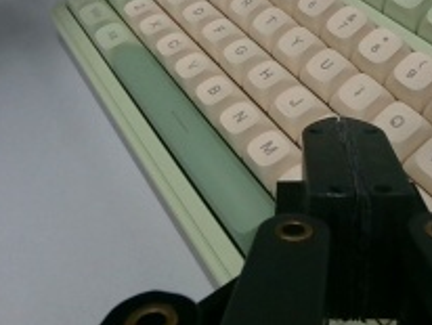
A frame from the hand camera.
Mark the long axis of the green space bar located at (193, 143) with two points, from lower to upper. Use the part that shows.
(264, 236) and (120, 45)

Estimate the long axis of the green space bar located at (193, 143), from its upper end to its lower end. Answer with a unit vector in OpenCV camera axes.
[0.48, 0.63, -0.61]

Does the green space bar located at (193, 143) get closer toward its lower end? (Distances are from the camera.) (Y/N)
Y

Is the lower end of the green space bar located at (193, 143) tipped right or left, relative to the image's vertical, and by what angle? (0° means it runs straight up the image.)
37 degrees right.

